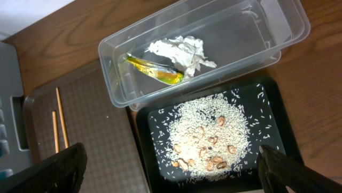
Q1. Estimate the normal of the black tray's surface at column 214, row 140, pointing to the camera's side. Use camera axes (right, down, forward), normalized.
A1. x=-0.25, y=-0.07, z=-0.97

